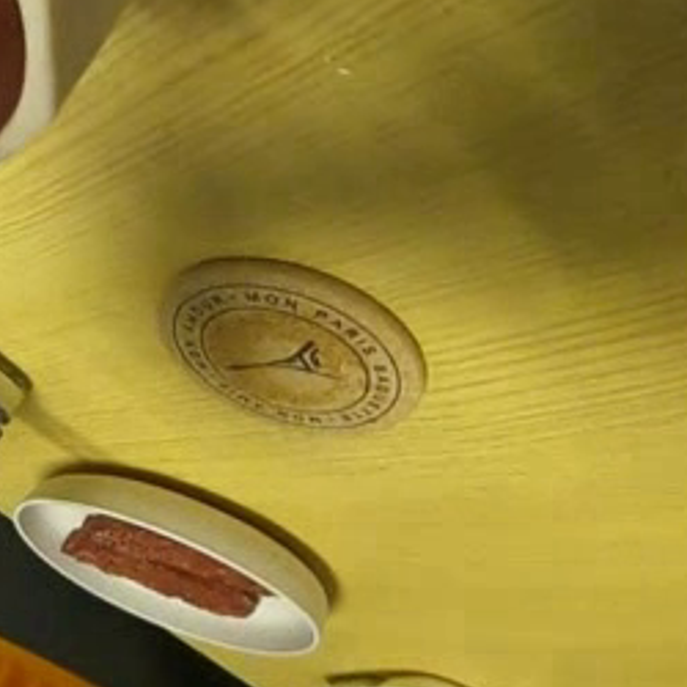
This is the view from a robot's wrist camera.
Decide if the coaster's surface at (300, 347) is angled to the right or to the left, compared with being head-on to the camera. to the left
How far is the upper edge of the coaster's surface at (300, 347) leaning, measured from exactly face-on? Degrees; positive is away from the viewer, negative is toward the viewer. -53
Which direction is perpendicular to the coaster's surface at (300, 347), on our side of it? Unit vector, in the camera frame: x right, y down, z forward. [-0.27, 0.76, -0.60]
